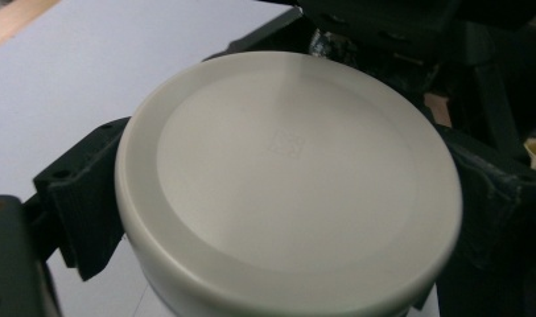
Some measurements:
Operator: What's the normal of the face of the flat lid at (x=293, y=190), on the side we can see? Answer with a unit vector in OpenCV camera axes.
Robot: x=0.09, y=-0.58, z=-0.81
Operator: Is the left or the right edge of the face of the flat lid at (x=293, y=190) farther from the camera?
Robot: The right edge
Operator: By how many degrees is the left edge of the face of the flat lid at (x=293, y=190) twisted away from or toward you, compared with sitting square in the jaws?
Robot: Toward me by 3 deg
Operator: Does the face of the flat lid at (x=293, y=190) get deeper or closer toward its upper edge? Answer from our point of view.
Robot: Deeper
